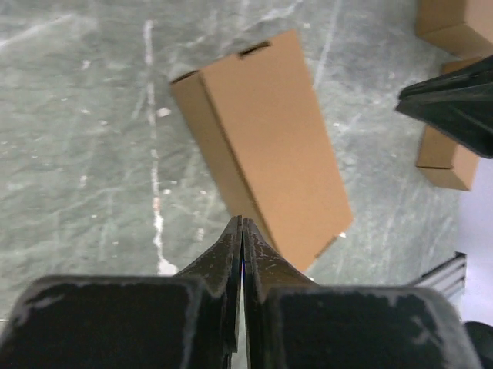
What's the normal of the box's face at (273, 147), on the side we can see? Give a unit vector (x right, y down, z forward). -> x=0.58, y=0.10, z=-0.81
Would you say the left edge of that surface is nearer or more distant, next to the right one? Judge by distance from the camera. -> Nearer
